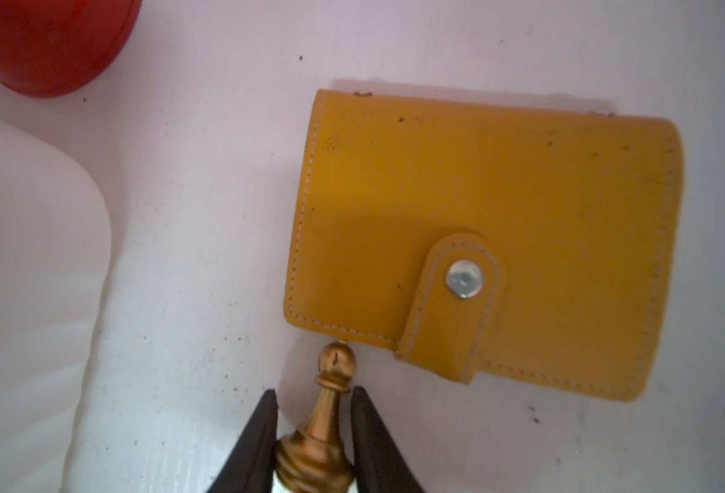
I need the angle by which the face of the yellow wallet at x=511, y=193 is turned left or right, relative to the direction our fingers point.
Left by 11°.

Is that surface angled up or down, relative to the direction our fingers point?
Up.

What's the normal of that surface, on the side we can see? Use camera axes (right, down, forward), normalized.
(-0.01, -0.05, -1.00)

